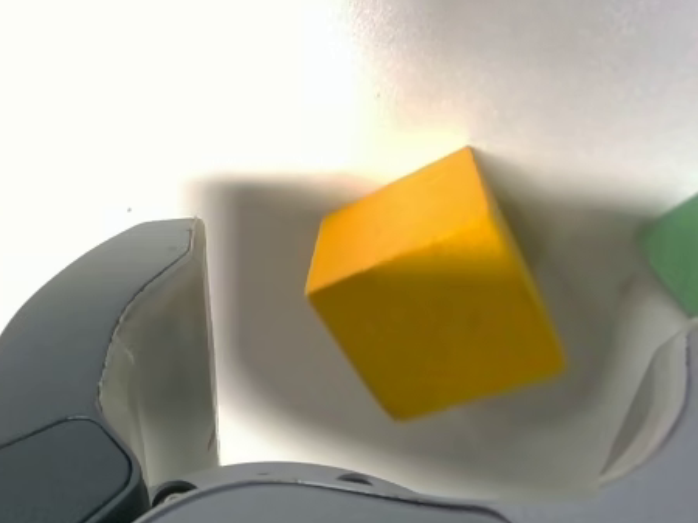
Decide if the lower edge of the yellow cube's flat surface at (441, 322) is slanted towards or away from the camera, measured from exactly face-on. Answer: Away.
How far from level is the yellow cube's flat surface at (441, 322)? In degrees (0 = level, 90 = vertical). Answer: 1°.
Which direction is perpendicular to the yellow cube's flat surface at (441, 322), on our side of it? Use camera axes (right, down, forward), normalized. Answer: [-0.04, 0.46, -0.89]
